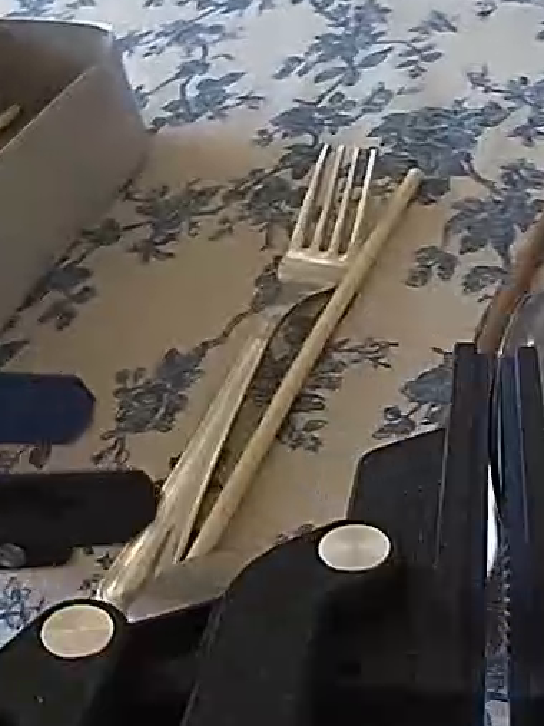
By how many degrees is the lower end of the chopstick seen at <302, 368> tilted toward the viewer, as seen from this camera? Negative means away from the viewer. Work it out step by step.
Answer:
Ends: lower <192, 564>; upper <416, 170>
Axis, upper to lower (right, down, forward): x=-0.45, y=0.74, z=-0.50
Result: 33
